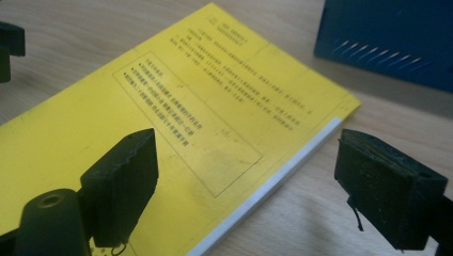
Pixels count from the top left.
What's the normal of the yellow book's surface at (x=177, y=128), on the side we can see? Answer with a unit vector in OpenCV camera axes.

[-0.08, -0.52, -0.85]

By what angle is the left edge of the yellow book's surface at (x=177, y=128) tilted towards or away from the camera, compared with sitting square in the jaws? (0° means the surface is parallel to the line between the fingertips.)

5° away

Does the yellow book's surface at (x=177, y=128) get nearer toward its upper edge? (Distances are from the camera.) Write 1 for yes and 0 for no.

0

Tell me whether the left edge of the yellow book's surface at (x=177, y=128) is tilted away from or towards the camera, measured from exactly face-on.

Away

